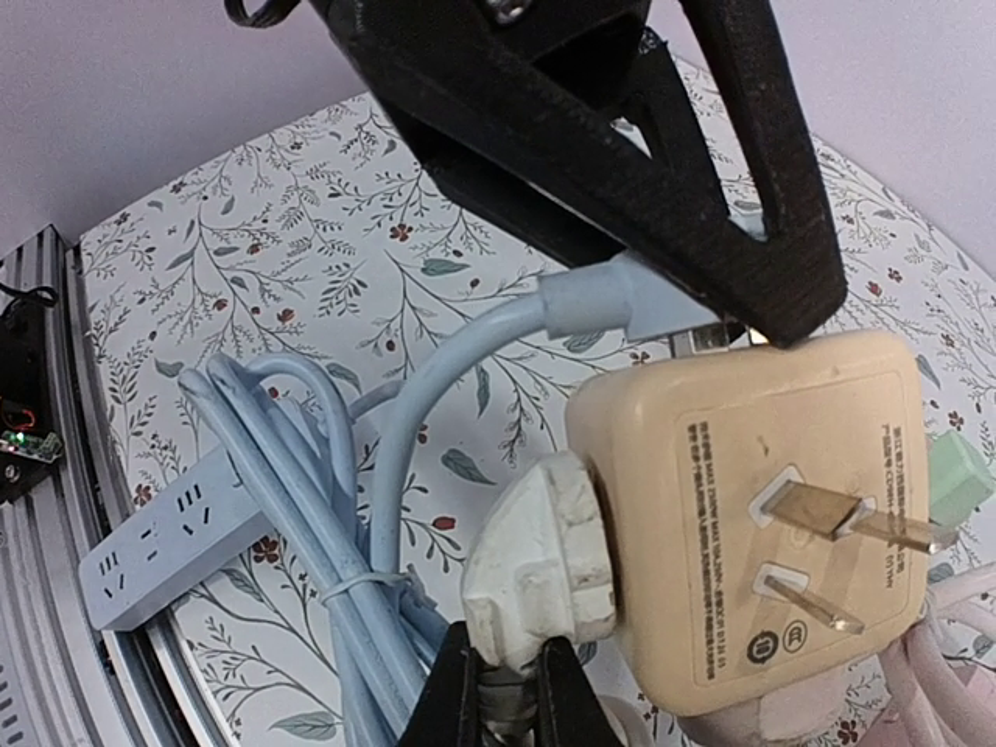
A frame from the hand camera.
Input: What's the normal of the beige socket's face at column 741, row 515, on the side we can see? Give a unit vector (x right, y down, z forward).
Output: x=-0.02, y=-0.03, z=-1.00
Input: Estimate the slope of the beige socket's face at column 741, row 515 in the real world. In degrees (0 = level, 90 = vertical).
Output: 31 degrees.
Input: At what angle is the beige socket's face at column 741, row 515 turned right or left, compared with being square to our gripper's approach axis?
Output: 1 degree left.
